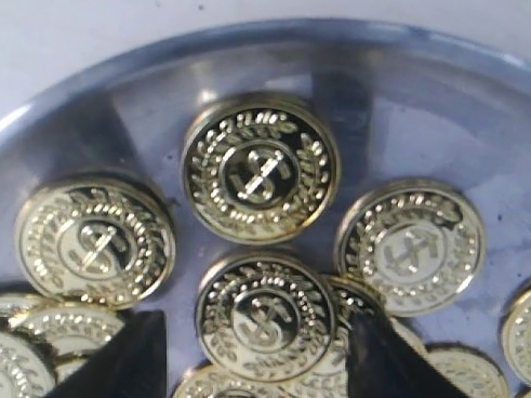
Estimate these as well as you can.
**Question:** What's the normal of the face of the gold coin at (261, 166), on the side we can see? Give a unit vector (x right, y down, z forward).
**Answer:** [0.05, 0.39, -0.92]

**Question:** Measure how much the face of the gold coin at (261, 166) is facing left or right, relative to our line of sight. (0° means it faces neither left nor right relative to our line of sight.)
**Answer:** 3° right

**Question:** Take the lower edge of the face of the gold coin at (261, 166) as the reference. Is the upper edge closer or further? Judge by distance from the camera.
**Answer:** closer

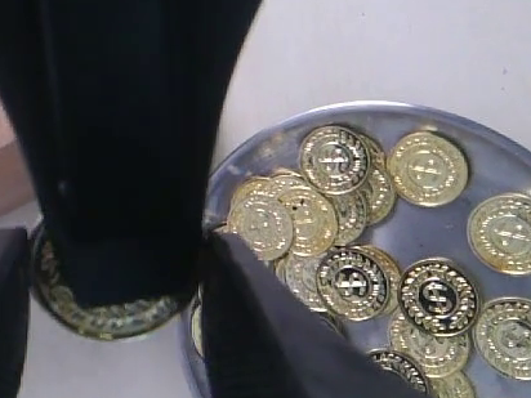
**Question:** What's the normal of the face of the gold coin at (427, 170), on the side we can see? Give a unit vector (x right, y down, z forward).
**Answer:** [-0.32, 0.12, -0.94]

